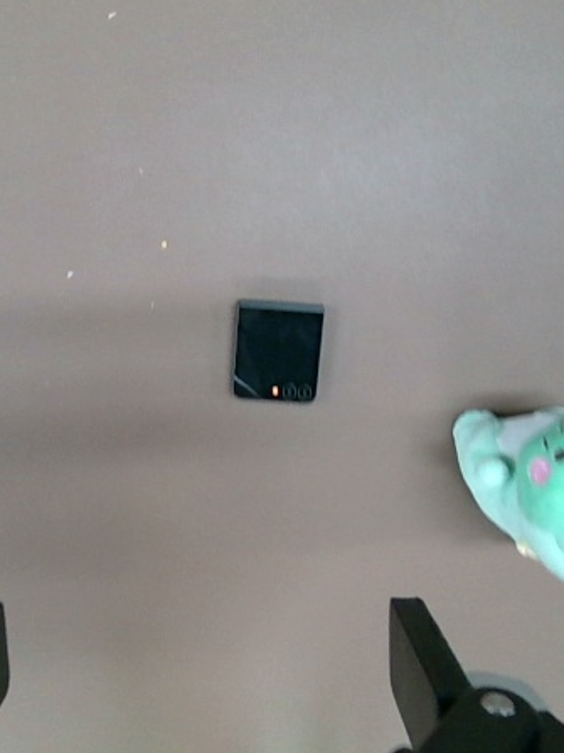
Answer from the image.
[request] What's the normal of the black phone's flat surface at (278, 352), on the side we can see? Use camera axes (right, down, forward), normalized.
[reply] [0.03, 0.26, -0.97]
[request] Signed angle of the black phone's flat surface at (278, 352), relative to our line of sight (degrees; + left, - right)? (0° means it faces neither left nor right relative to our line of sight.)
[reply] -1
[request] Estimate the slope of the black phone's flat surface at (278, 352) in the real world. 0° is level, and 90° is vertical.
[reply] 2 deg
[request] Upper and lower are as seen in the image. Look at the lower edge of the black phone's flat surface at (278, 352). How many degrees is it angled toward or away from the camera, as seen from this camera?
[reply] 13 deg away
